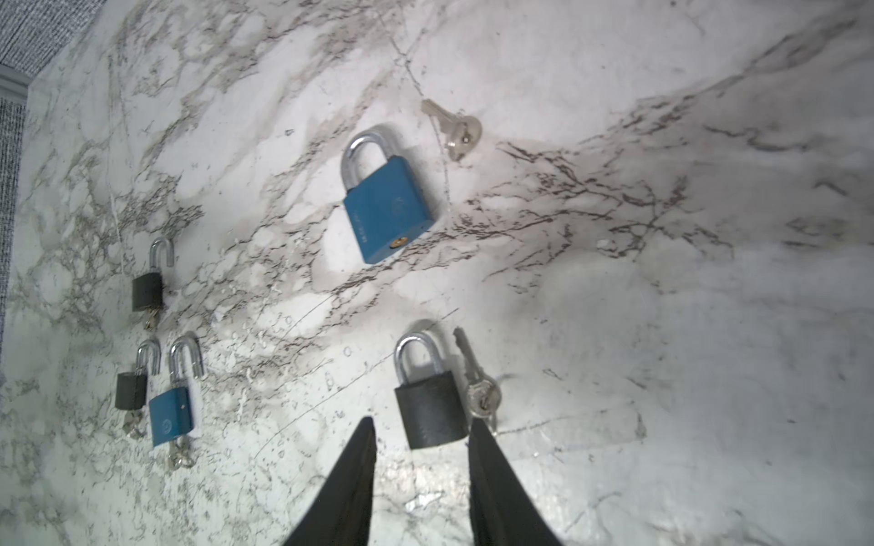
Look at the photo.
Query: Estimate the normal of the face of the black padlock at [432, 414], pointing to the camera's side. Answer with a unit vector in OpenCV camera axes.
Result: [-0.37, -0.10, -0.92]
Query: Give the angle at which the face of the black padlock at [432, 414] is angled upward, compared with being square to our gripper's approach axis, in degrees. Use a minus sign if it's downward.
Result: 35
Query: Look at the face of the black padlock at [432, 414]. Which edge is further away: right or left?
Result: left
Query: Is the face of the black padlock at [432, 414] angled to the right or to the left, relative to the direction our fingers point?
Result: left
